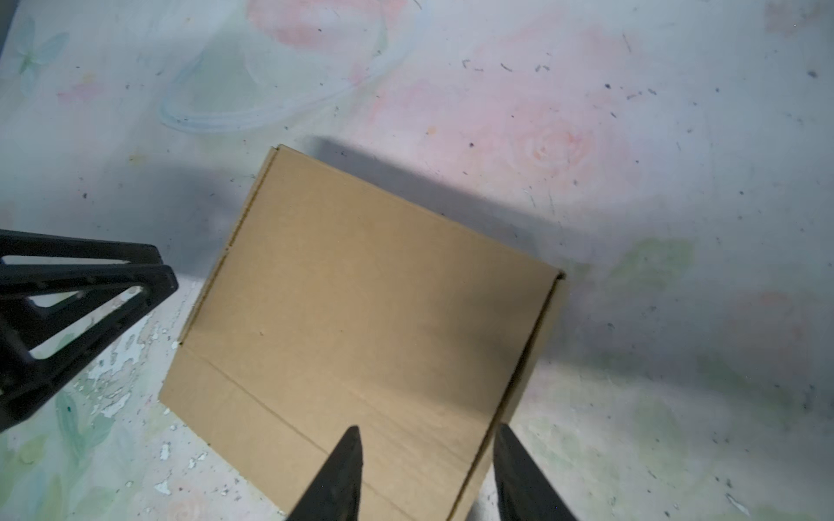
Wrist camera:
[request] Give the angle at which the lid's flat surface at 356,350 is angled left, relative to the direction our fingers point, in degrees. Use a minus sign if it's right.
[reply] 16
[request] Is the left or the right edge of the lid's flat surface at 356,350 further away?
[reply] left
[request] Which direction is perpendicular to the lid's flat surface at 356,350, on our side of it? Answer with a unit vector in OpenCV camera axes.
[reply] (-0.24, -0.18, -0.95)
